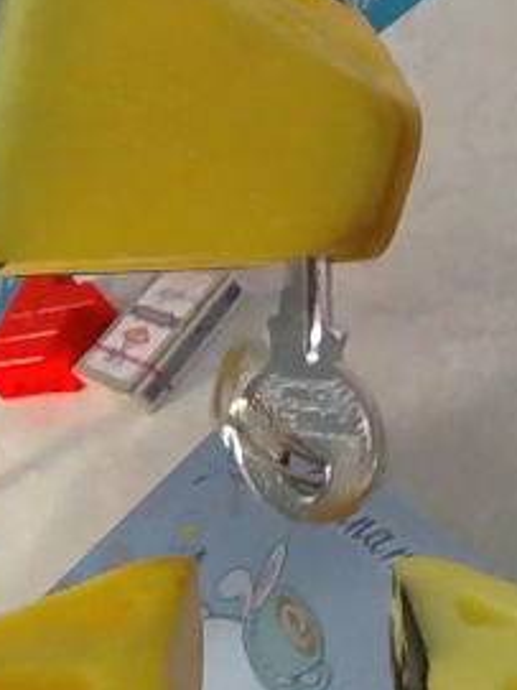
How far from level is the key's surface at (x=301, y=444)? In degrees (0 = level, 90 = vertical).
56 degrees

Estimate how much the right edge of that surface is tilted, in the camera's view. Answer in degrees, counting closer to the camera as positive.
27

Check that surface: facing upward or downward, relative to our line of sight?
downward

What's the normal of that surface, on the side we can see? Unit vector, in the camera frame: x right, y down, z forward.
[-0.46, 0.27, -0.85]

